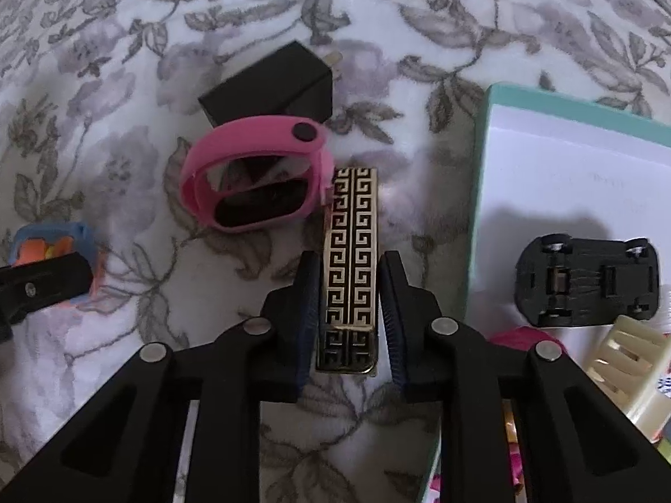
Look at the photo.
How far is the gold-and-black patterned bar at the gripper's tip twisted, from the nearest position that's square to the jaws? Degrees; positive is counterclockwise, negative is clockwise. -4
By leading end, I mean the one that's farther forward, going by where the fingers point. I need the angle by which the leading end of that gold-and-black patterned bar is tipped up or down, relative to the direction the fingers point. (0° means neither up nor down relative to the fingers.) 47° up
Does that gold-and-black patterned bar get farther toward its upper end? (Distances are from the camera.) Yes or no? yes
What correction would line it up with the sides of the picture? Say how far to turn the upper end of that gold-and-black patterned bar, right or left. turn it 3° left
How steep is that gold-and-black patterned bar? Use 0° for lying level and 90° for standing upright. 3°
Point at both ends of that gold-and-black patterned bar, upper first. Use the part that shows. column 354, row 167 and column 345, row 373
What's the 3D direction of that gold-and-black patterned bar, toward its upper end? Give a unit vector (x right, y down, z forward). [0.06, -0.97, 0.25]
